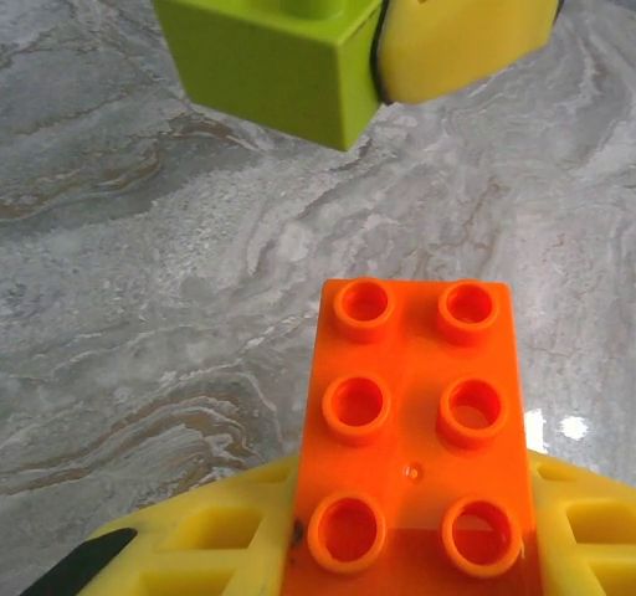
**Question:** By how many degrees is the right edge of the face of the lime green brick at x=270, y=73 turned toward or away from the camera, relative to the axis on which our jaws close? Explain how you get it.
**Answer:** Normal (right, down, forward): (-0.46, 0.75, -0.47)
Line between the fingertips: (0.98, 0.00, -0.19)
Result: 22 degrees toward.

